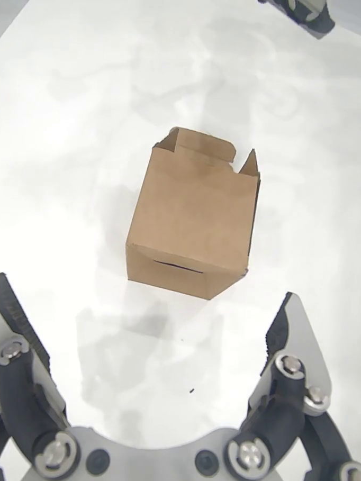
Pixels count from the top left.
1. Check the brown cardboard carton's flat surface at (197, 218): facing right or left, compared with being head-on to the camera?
right
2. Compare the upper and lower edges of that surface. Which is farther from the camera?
upper
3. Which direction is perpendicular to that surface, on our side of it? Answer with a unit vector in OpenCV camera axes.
[0.20, -0.40, -0.89]
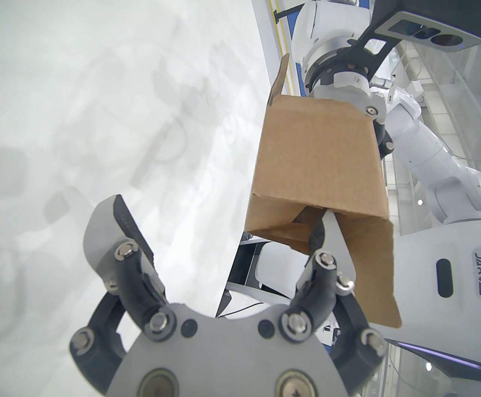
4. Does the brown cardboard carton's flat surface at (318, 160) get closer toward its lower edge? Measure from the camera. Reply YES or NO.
YES
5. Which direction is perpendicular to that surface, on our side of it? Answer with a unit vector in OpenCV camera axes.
[0.01, -0.47, -0.88]
